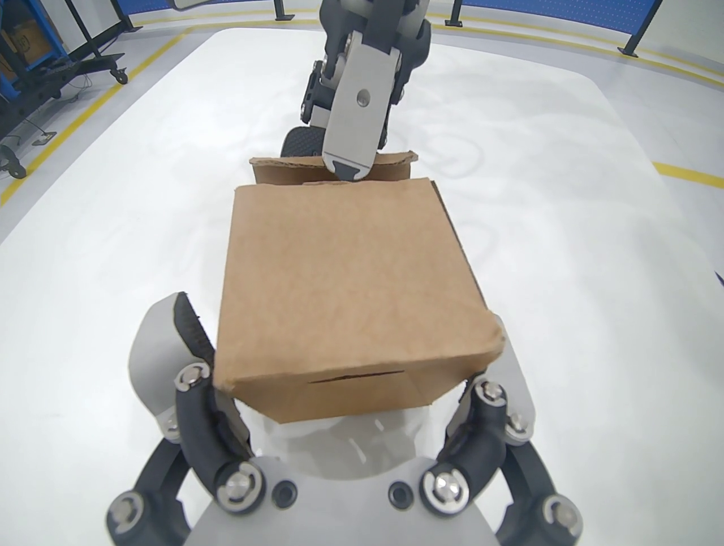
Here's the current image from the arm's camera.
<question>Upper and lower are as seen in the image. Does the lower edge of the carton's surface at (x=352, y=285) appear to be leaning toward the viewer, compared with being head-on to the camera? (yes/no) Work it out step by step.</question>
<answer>Normal (right, down, forward): (0.09, -0.59, -0.80)
Result: Yes</answer>
